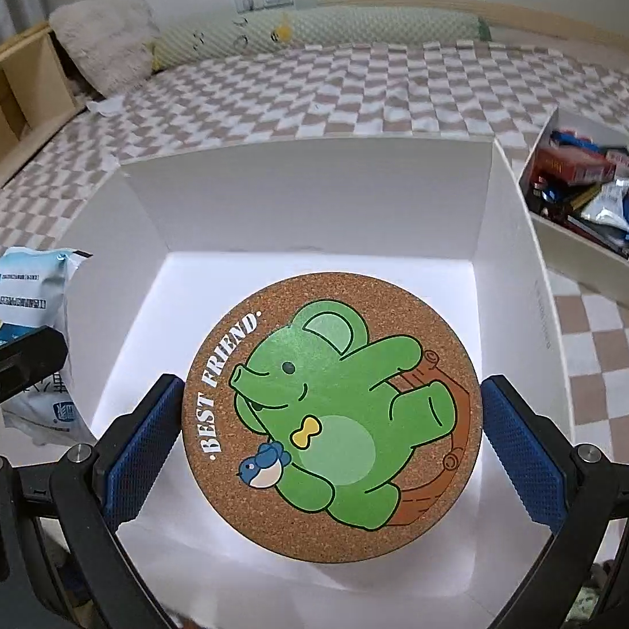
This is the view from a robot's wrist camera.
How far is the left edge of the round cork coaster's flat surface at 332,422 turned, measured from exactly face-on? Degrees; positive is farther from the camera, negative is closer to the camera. 1
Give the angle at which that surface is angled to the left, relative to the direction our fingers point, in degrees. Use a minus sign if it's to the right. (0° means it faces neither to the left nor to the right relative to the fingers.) 1
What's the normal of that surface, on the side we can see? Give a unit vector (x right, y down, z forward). x=-0.06, y=-0.36, z=-0.93
